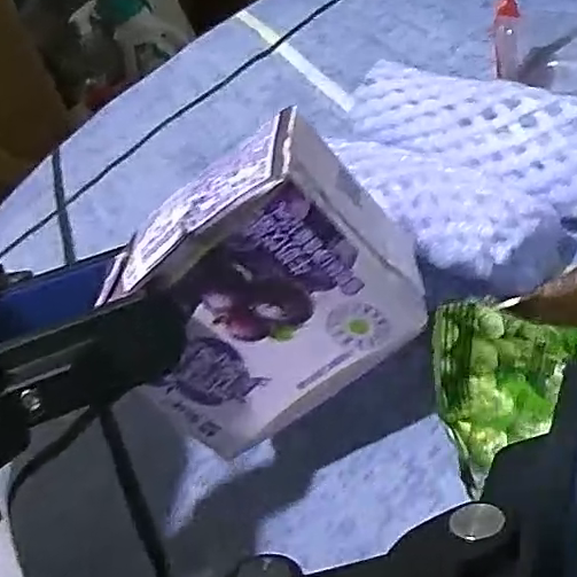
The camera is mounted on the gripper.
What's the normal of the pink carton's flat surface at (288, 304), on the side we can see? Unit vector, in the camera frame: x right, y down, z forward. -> x=-0.06, y=0.57, z=-0.82
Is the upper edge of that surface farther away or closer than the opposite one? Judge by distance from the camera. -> Closer.
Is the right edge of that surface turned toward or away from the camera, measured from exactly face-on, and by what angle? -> Toward by 4 deg.
